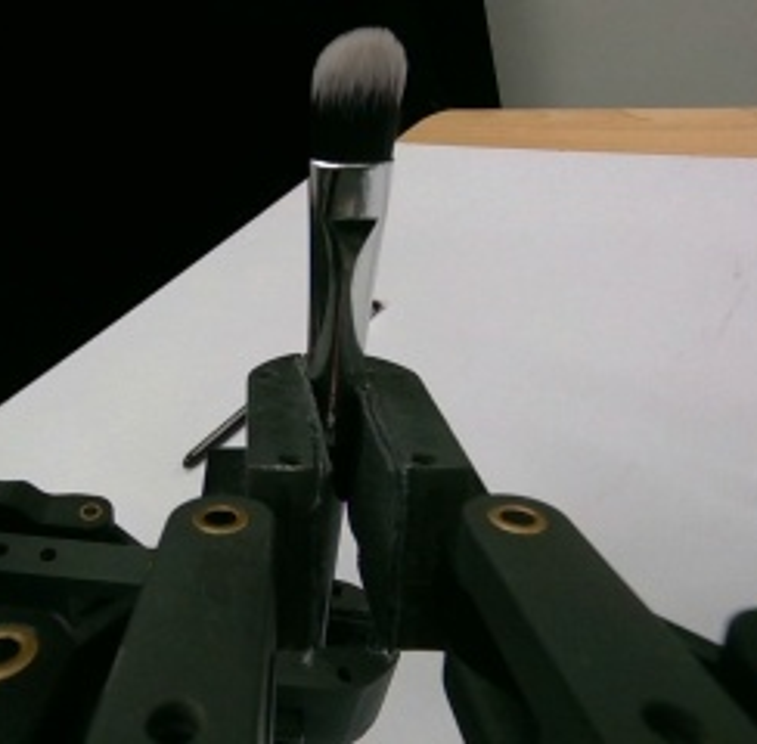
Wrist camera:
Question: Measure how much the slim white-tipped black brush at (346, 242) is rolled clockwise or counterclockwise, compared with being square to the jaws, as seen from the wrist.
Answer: Clockwise by 1 degree

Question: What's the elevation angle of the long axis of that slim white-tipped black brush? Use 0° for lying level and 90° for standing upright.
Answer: 62 degrees

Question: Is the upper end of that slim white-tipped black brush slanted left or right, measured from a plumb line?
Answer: Right

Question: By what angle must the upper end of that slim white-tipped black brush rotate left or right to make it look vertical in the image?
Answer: Turn it left by 4 degrees

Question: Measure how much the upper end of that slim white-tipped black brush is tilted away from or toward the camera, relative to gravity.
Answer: Away by 12 degrees

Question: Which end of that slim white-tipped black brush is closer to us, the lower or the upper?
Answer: Upper

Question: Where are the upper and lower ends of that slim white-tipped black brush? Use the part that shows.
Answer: (363, 28) and (331, 435)

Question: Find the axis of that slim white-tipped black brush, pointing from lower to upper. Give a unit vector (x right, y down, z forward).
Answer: [0.09, -0.91, -0.41]

